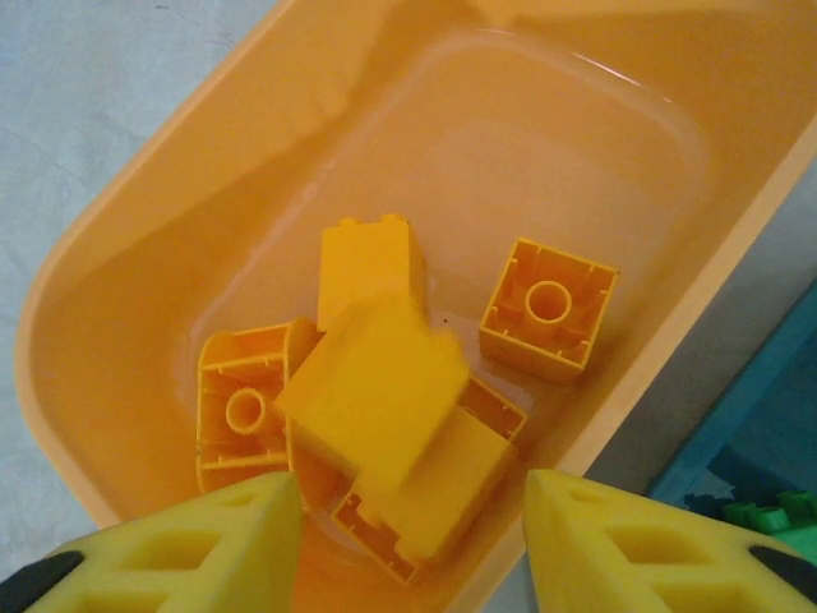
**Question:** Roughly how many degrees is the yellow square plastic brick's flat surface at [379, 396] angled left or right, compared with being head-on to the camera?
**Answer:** 5 degrees left.

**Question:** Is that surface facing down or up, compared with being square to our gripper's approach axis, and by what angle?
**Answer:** 40 degrees up.

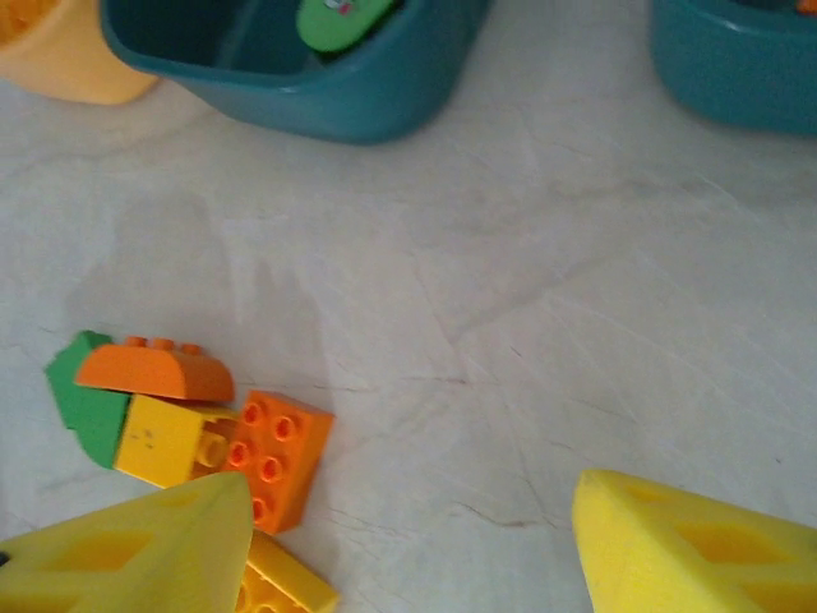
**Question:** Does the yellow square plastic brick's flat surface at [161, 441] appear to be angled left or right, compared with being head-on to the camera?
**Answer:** Left.

